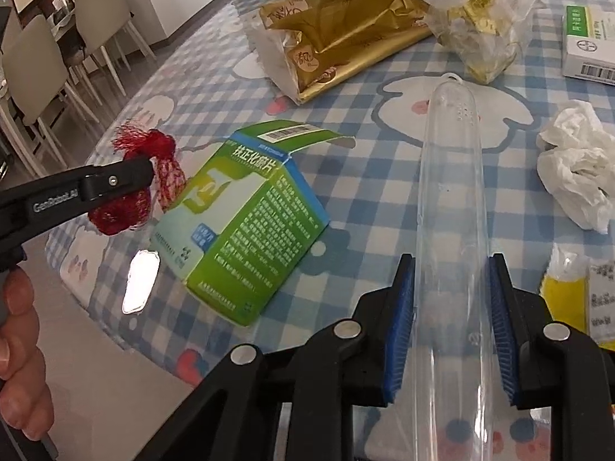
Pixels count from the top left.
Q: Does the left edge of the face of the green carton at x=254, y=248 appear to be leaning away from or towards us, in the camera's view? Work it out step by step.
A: Normal (right, down, forward): x=0.64, y=0.33, z=-0.70
Result: towards
